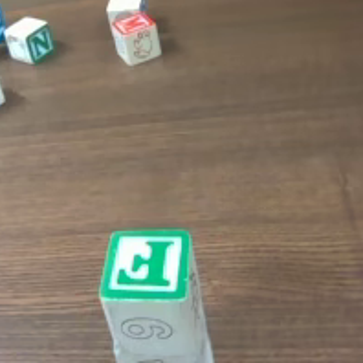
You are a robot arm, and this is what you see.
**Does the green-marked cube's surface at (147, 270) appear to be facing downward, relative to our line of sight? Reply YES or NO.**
NO

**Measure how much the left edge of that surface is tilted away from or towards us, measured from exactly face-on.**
away by 10 deg

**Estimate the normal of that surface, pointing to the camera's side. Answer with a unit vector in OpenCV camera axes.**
[-0.10, -0.72, -0.69]

